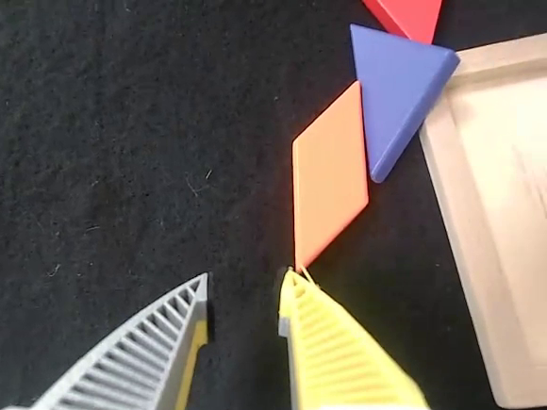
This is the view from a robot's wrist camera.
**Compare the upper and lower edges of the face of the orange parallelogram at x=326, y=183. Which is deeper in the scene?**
Upper

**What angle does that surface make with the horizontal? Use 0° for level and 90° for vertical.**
22 degrees

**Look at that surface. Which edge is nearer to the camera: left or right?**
Right

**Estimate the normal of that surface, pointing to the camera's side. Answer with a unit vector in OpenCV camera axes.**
[-0.44, -0.27, -0.86]

